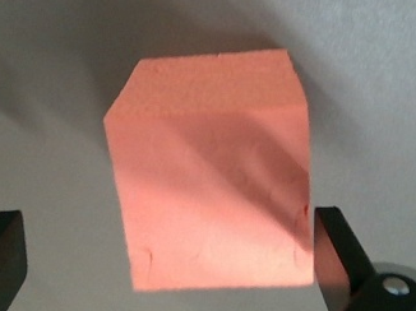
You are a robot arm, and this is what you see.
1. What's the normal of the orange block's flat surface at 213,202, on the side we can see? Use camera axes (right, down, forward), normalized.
(-0.07, 0.45, -0.89)
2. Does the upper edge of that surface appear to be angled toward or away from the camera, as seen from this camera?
toward the camera
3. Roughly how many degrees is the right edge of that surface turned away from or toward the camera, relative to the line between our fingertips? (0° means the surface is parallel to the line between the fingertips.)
toward the camera by 5°
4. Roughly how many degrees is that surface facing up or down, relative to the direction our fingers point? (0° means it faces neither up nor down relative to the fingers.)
down by 8°
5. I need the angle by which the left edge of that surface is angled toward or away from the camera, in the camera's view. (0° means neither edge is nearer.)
away from the camera by 4°
